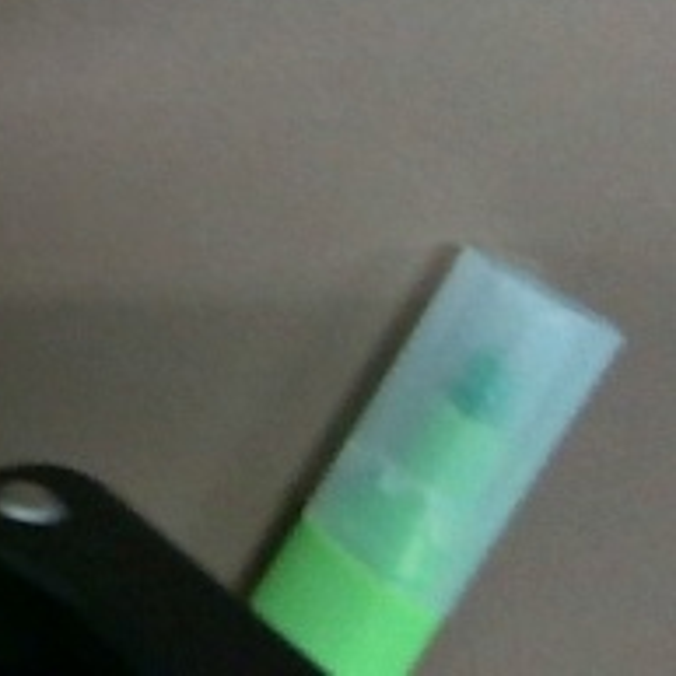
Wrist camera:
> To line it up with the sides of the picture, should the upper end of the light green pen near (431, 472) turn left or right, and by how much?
Turn it 34 degrees left.
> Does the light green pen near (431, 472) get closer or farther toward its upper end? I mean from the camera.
Closer.
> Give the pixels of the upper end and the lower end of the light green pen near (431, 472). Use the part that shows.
(554, 290) and (308, 655)
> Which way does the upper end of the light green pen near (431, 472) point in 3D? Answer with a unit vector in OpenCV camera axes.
(0.53, -0.83, -0.18)
